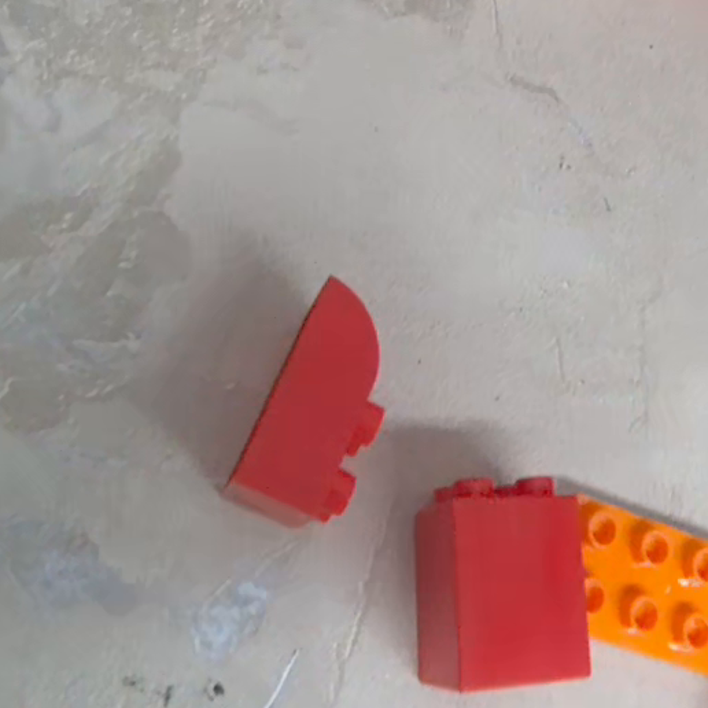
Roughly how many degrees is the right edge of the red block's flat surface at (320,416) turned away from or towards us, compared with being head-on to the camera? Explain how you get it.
Normal (right, down, forward): (0.21, -0.23, -0.95)
Result: away by 10°
